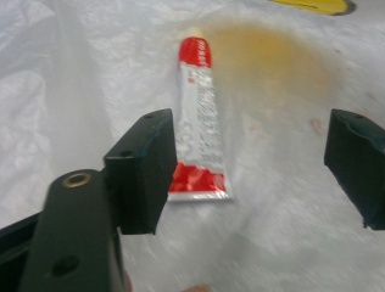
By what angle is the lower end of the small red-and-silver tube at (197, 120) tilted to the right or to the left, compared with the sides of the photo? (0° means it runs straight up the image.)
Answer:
Right by 4 deg.
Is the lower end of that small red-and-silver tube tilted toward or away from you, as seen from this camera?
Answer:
Toward.
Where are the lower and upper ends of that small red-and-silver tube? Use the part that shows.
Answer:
(203, 200) and (192, 36)
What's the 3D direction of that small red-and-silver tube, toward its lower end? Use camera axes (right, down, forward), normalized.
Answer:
(0.05, 0.88, -0.47)
